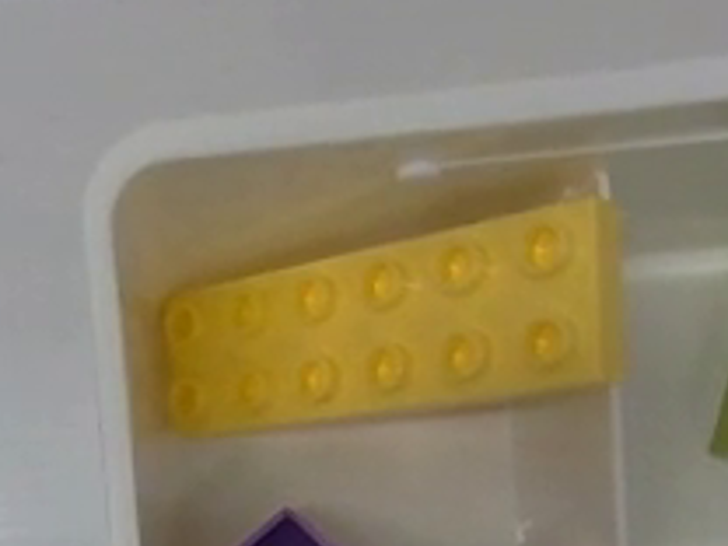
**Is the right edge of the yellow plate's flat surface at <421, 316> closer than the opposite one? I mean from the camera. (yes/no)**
yes

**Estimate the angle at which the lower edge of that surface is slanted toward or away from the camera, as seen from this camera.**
toward the camera by 6°

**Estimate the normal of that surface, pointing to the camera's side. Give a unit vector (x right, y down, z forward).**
[-0.53, -0.11, -0.84]

